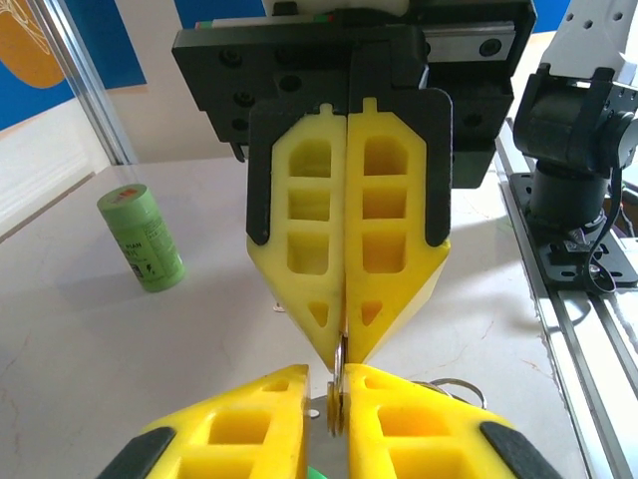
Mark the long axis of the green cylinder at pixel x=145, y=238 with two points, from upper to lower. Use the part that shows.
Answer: x=120, y=187 and x=168, y=288
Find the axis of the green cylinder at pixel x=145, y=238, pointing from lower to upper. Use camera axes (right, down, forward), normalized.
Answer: x=-0.15, y=-0.82, z=-0.56
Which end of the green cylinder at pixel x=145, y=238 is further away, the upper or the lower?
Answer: lower
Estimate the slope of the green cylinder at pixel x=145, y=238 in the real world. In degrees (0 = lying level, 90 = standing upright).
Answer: 89°
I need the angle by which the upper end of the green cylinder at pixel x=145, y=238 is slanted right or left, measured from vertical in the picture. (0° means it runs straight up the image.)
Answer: left by 26°
